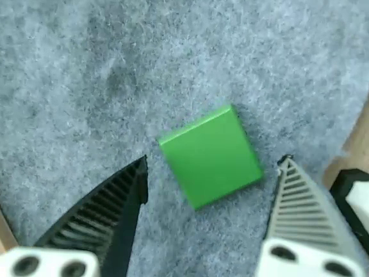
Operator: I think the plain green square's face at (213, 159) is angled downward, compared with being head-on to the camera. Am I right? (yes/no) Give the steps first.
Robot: Normal (right, down, forward): x=-0.02, y=0.18, z=-0.98
Result: Yes.
